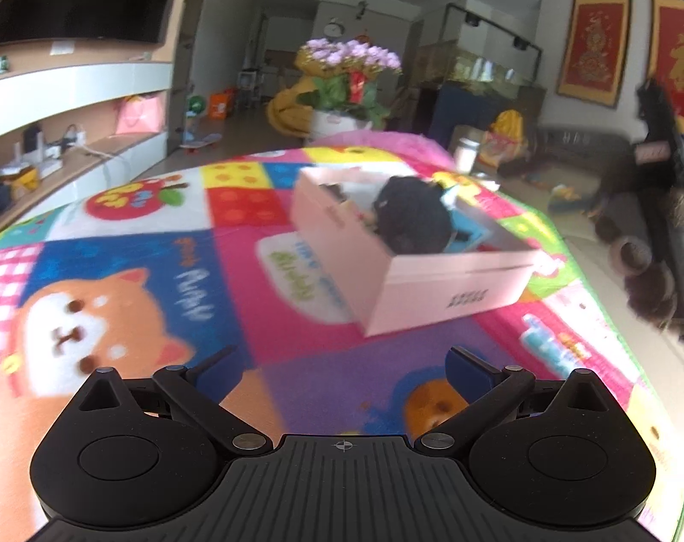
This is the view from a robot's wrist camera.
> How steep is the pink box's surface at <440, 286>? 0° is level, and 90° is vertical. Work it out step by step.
Normal (right, down, forward): x=0.40, y=0.53, z=-0.75
Up: x=0.20, y=-0.82, z=-0.54
Result: 88 deg
